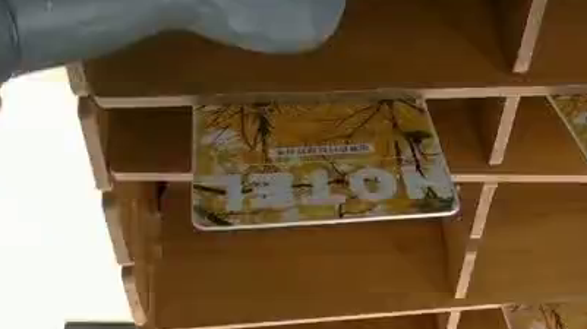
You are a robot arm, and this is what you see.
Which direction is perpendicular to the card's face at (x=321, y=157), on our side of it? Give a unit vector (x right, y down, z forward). (-0.04, -0.78, -0.63)
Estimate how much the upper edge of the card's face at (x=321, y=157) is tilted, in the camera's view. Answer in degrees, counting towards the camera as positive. -52
